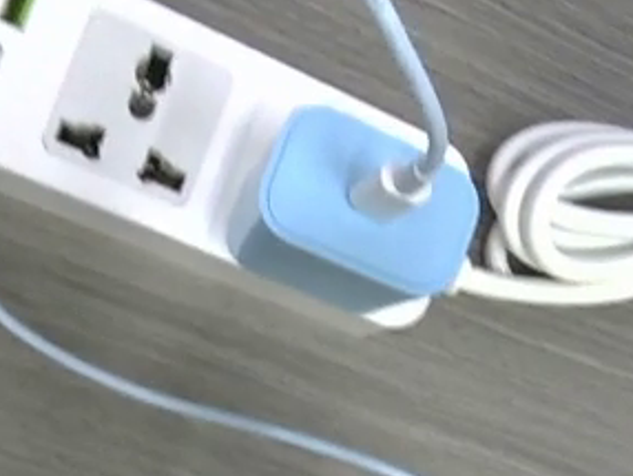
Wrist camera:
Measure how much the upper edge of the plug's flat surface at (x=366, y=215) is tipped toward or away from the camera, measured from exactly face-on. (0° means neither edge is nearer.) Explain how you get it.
Normal (right, down, forward): (0.28, -0.07, -0.96)
Result: Away from the camera by 6°.

